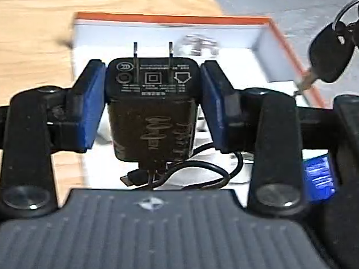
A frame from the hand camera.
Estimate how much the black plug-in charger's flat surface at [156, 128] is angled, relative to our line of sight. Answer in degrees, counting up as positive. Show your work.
Normal (right, down, forward): (0.03, 0.73, -0.69)
Result: -46
